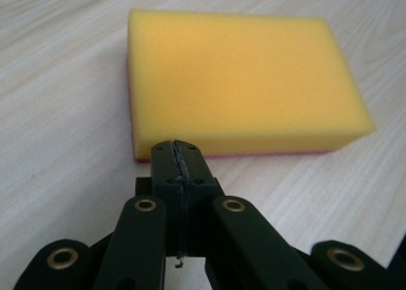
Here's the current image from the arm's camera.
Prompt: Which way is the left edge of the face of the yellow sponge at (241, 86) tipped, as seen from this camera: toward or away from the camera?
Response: Toward.

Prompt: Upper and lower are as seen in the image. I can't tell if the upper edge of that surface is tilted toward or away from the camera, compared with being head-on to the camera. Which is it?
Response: Away.

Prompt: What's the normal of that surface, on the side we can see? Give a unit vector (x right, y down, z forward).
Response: (0.27, -0.34, -0.90)

